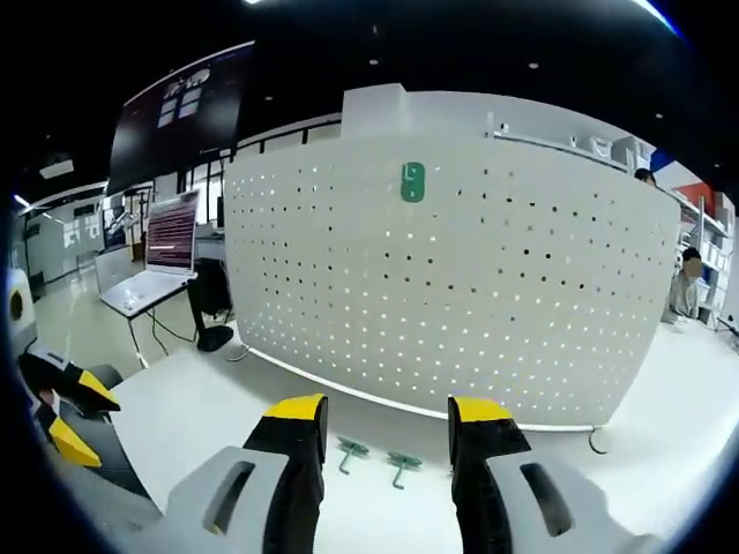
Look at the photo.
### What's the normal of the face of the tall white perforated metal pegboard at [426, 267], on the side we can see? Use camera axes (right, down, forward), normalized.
[-0.40, 0.26, -0.88]

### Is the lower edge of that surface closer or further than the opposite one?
Further

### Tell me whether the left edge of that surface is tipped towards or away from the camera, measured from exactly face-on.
Away

